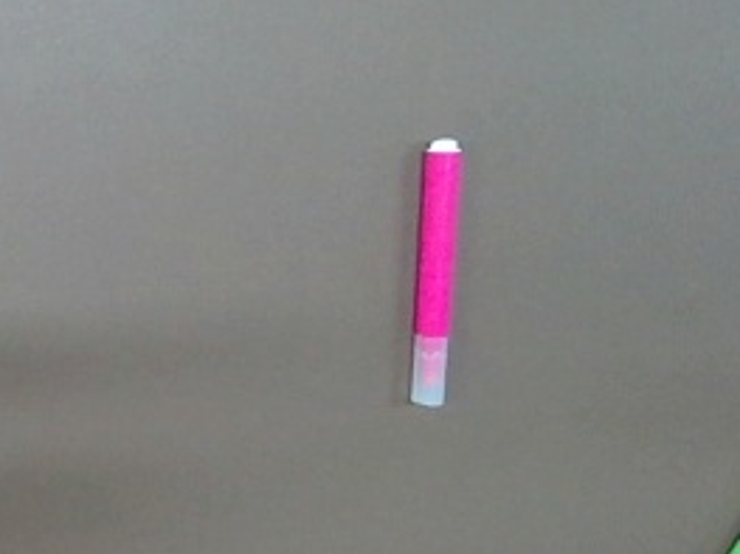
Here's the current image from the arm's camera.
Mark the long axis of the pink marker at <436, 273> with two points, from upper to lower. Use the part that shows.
<444, 139> and <427, 406>
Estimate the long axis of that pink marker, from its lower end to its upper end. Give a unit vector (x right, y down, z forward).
[0.04, -0.98, -0.20]
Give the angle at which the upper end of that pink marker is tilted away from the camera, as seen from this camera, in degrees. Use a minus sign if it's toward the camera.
-12
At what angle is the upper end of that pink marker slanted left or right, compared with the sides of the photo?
4 degrees right.
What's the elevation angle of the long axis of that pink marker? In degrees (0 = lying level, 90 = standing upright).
2 degrees.
